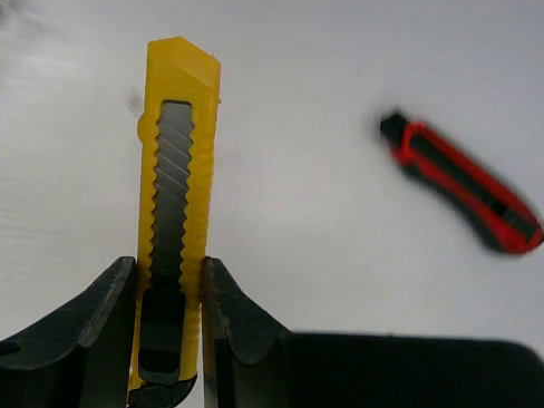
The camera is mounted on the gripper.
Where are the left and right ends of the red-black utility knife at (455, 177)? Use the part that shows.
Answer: (384, 117) and (537, 246)
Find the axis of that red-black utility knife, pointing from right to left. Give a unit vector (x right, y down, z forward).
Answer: [-0.76, -0.63, -0.18]
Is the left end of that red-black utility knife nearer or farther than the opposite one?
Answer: Nearer
